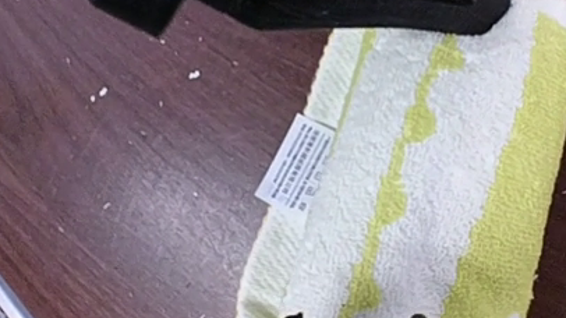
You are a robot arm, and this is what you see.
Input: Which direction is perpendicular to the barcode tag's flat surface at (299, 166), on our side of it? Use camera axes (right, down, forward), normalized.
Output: [-0.53, -0.18, -0.83]
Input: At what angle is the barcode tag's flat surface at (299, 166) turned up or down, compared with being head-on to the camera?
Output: 11 deg up
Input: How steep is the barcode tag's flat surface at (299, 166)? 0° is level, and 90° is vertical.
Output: 14 deg
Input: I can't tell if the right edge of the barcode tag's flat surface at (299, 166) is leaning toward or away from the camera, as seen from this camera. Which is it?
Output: Toward
